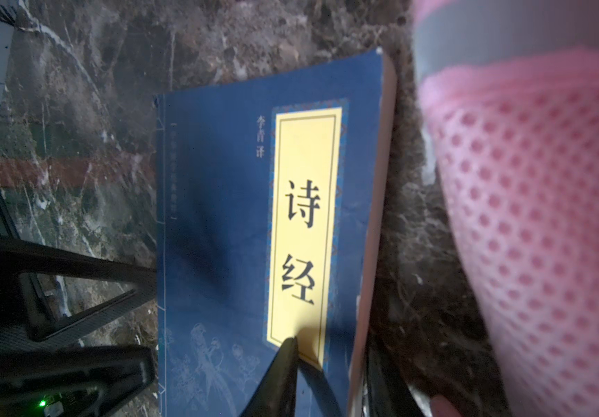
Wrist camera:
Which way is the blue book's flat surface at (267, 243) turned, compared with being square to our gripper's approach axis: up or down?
up

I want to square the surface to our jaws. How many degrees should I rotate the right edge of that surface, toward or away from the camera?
turn it away from the camera by 29 degrees

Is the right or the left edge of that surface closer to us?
right

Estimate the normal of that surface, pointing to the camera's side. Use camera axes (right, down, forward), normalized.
[-0.58, 0.03, -0.81]

